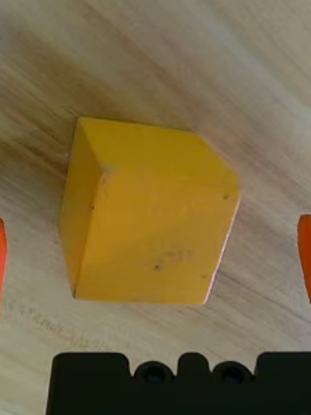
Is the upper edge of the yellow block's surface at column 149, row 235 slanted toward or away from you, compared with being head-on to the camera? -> toward
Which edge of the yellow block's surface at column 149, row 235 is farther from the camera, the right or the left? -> right
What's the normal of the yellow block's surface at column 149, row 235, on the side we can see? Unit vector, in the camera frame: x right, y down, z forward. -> [0.24, 0.48, -0.84]
